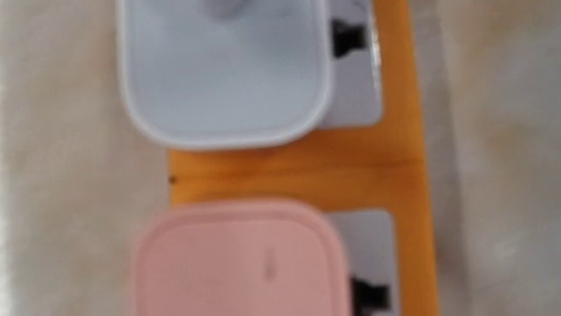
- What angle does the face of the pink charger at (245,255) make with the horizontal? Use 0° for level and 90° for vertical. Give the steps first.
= Normal (right, down, forward): x=0.05, y=-0.08, z=-1.00
Up: x=0.07, y=-0.03, z=-1.00
Result: 3 deg
